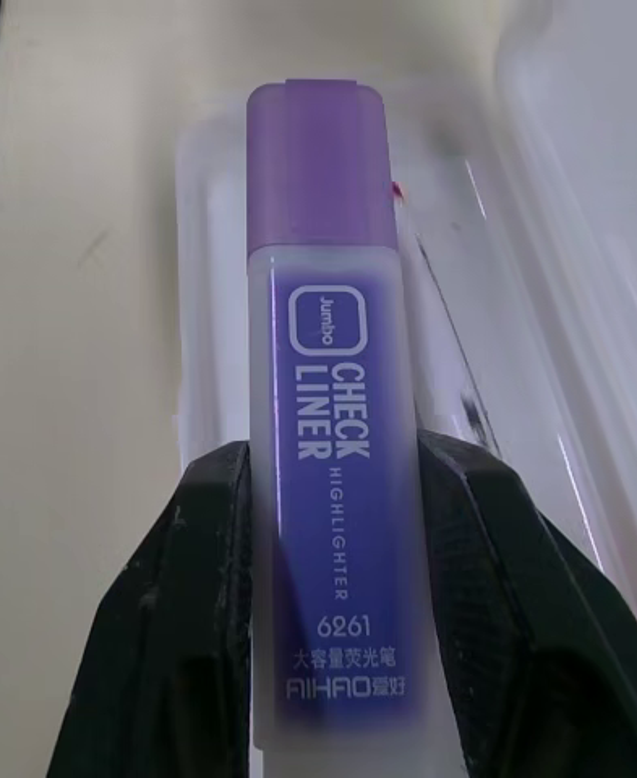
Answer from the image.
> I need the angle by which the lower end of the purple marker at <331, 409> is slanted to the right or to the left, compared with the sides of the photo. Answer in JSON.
{"direction": "right", "degrees": 2}
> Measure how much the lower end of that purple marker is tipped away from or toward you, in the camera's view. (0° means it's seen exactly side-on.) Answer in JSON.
{"direction": "toward", "degrees": 21}
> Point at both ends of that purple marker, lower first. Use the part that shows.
<345, 751> and <317, 79>
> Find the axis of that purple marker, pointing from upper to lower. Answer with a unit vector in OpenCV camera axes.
(0.03, 0.95, -0.32)
